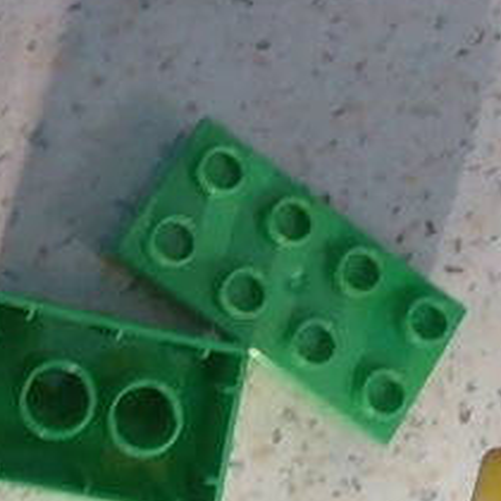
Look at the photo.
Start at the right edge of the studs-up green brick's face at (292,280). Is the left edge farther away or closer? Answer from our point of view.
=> Closer.
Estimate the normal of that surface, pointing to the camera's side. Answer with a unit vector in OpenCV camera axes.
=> [0.31, -0.06, -0.95]
